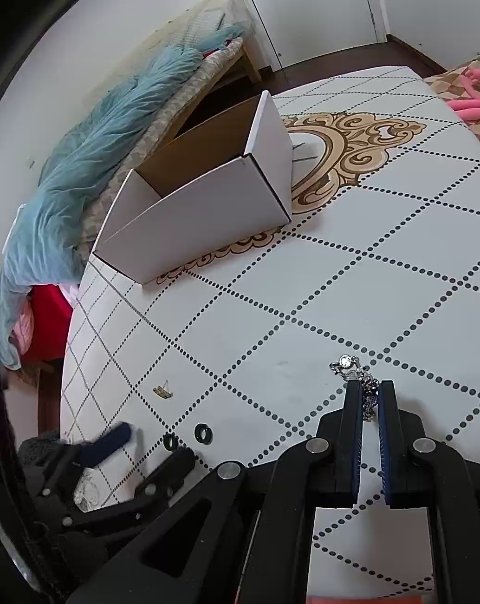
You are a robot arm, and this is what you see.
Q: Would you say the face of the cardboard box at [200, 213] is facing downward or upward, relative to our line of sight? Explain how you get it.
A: Normal (right, down, forward): [-0.02, 0.88, -0.47]
Result: down
